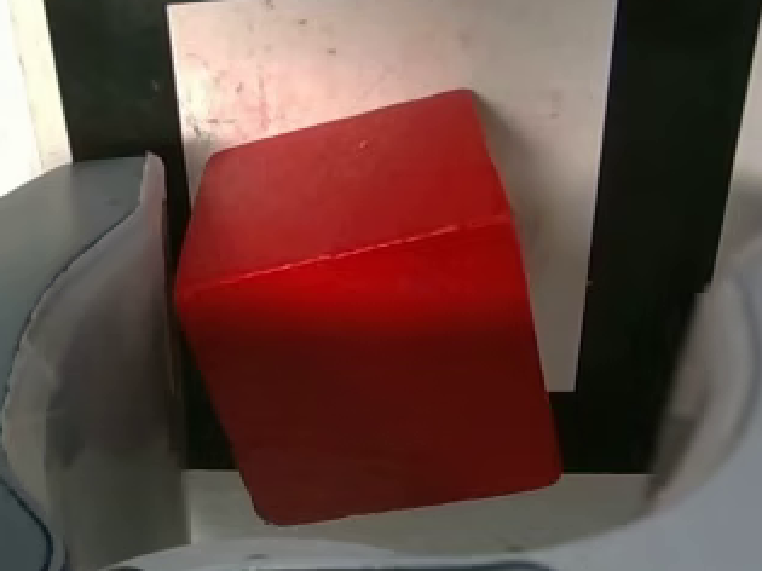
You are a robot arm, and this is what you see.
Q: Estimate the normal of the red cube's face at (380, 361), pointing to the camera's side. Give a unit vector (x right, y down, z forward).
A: [0.08, 0.51, -0.86]
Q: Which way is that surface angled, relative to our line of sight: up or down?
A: Down
